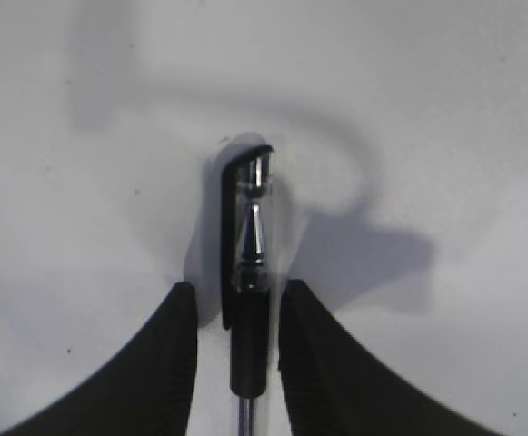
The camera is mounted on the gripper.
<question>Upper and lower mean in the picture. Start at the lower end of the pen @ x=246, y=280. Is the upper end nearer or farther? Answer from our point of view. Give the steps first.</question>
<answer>Ends: upper x=242, y=144; lower x=251, y=435
Axis, lower to upper (right, down, forward): (-0.02, -0.96, -0.28)
Result: nearer</answer>
